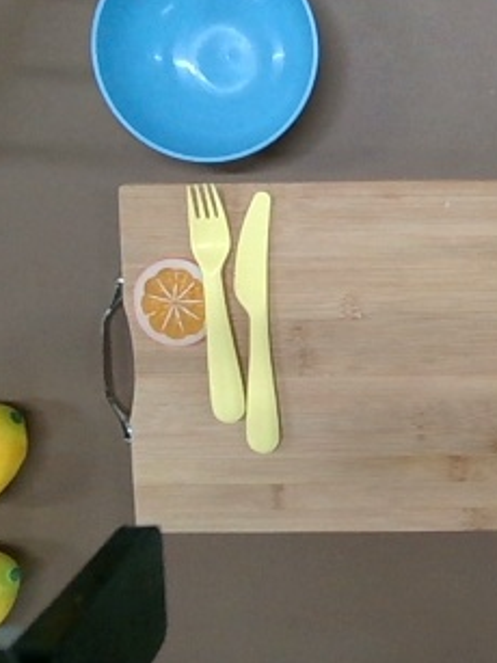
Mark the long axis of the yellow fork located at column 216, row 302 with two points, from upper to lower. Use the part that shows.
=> column 202, row 184 and column 230, row 422
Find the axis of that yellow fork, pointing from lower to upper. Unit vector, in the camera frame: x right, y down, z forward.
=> [-0.12, -0.97, -0.19]
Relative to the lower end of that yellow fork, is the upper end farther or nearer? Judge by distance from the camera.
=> nearer
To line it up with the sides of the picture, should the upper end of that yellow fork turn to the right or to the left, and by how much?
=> turn it 7° right
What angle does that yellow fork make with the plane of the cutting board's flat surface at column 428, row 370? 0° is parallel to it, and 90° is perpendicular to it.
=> 1°
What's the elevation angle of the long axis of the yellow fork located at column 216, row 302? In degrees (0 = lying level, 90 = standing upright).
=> 0°
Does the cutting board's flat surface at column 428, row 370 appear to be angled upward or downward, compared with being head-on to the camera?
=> down
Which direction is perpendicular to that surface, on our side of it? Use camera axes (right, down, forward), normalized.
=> [-0.24, 0.22, -0.95]
